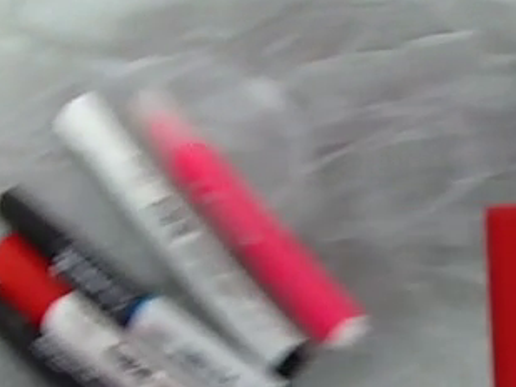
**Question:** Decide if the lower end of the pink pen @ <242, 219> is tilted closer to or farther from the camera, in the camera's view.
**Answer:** Closer to the camera

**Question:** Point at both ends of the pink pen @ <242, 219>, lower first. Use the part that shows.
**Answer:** <354, 345> and <140, 93>

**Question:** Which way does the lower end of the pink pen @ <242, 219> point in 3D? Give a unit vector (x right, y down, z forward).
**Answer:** x=0.62, y=0.68, z=-0.38

